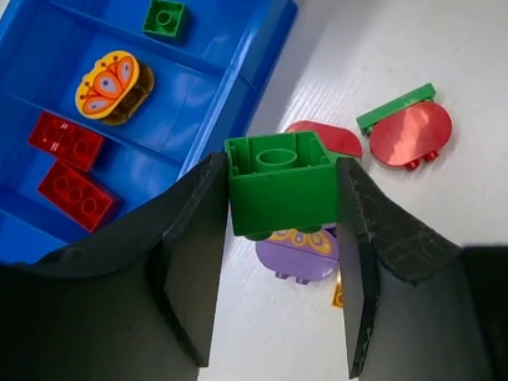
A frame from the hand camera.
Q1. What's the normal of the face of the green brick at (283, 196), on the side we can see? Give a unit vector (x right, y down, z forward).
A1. [0.09, 0.45, -0.89]

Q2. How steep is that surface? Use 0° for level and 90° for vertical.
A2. 35 degrees

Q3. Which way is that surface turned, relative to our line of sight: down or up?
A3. down

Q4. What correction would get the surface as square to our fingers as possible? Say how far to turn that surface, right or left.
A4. turn it left by 12 degrees

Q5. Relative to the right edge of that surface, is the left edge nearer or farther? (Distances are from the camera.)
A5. nearer

